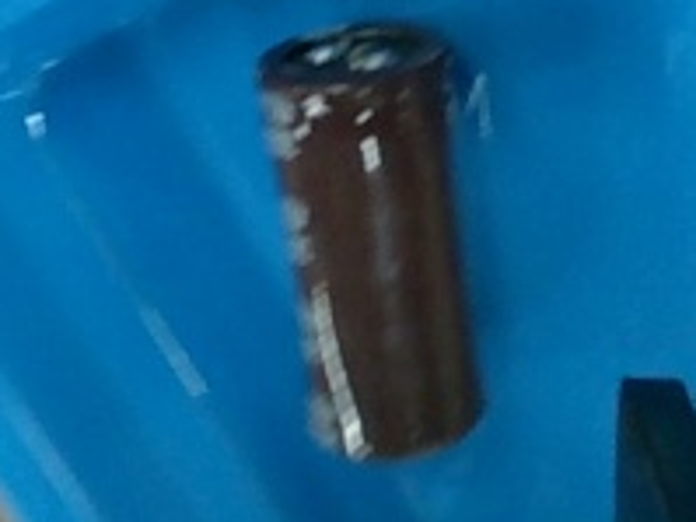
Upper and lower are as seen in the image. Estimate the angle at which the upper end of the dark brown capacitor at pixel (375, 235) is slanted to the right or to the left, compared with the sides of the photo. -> to the left by 7°
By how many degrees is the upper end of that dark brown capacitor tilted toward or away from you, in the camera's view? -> toward me by 25°
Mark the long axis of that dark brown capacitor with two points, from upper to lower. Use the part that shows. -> (349, 26) and (403, 456)
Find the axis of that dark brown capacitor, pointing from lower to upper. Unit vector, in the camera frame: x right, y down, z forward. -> [-0.12, -0.90, -0.42]
